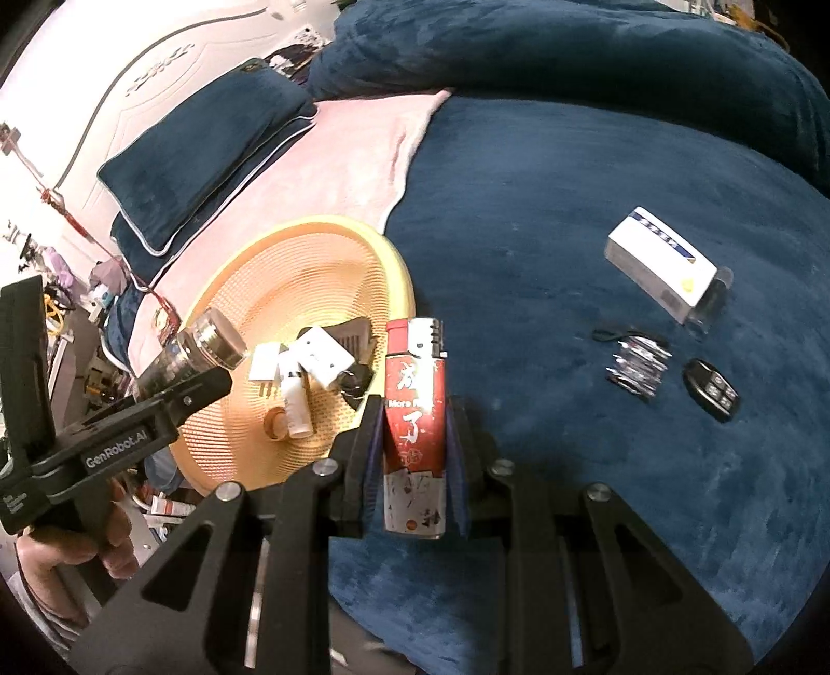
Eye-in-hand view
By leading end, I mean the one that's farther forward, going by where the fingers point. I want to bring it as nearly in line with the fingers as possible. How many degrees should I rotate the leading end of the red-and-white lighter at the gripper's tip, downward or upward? Turn it 59° downward.
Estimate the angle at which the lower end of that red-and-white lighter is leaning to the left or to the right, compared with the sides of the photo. 1° to the left.
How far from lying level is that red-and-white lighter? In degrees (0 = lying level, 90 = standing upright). 11°.
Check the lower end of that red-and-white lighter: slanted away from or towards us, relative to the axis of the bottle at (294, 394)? Away from us.
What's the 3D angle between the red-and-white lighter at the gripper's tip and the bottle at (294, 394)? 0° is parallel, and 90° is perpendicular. 24°.
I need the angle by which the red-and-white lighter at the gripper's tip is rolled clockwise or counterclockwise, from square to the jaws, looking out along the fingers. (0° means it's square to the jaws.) 1° clockwise.
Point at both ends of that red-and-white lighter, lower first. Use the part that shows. (413, 538) and (417, 318)
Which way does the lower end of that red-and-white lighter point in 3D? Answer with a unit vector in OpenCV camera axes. (-0.02, 0.96, -0.26)
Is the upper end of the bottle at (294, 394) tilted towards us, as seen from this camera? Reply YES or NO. NO
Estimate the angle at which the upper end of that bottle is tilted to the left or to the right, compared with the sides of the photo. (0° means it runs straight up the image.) 10° to the left.
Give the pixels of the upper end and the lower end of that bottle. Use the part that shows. (287, 350) and (303, 438)
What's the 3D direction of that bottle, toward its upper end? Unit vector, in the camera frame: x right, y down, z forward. (-0.32, -0.83, 0.45)
